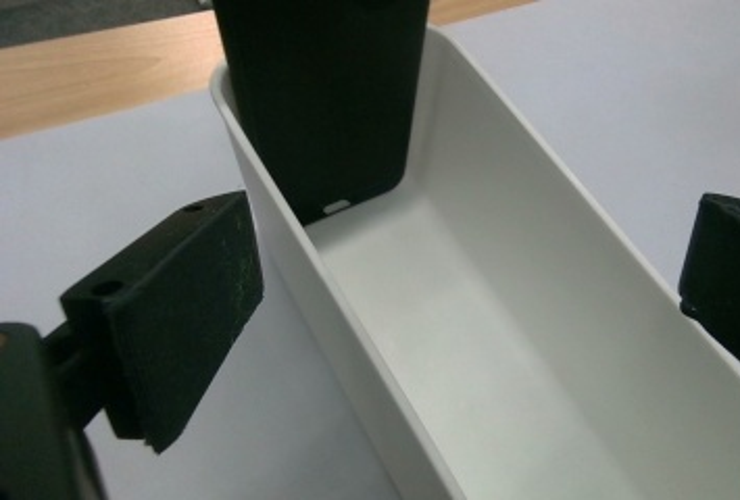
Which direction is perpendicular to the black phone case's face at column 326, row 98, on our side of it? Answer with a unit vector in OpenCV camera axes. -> [0.48, 0.76, -0.44]
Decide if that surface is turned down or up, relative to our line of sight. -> down
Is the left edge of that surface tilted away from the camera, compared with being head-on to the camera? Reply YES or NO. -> NO
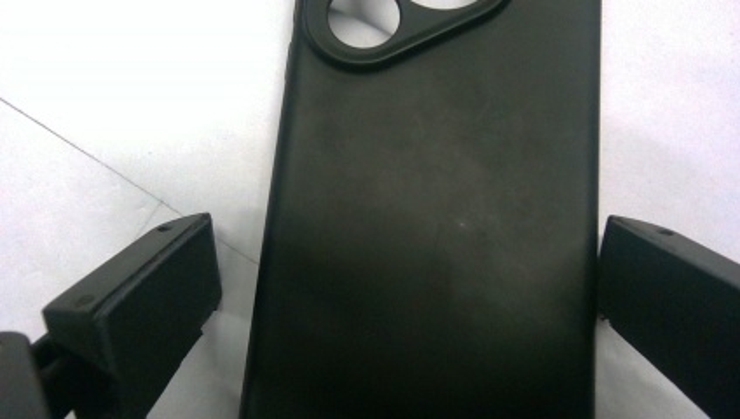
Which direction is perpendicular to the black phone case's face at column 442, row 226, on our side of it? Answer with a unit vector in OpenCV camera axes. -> [-0.01, -0.09, -1.00]
